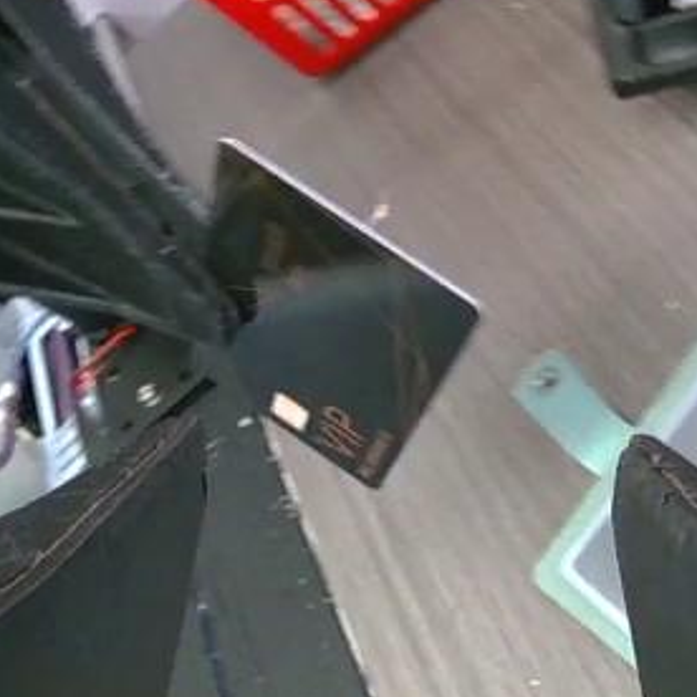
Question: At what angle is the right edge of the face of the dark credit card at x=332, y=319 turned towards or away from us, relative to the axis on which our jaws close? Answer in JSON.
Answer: {"direction": "towards", "degrees": 31}

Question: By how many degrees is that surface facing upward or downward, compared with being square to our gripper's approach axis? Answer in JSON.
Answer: {"direction": "up", "degrees": 14}

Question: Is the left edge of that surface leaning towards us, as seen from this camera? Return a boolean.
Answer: False

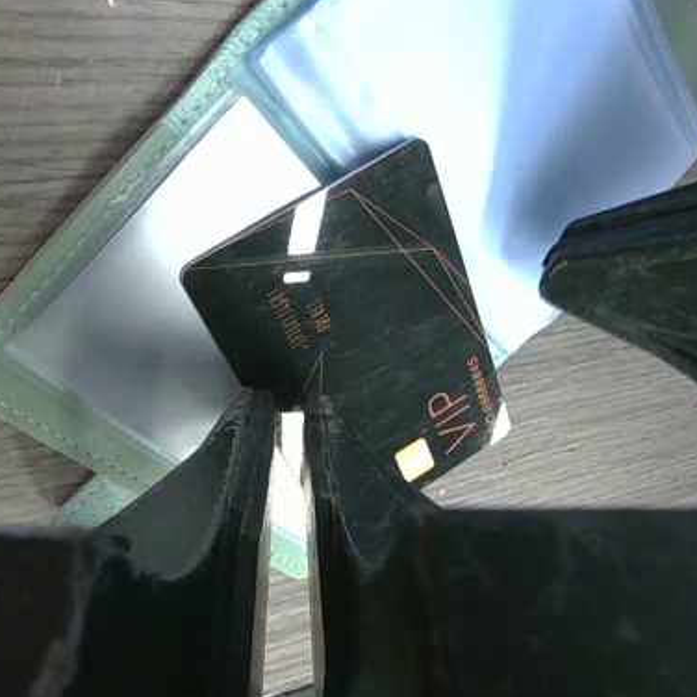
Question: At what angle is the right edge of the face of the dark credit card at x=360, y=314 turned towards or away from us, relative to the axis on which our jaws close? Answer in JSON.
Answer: {"direction": "away", "degrees": 21}

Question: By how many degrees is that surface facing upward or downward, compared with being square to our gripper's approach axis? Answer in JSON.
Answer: {"direction": "up", "degrees": 25}

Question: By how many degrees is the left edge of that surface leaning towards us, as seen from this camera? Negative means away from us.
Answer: 28

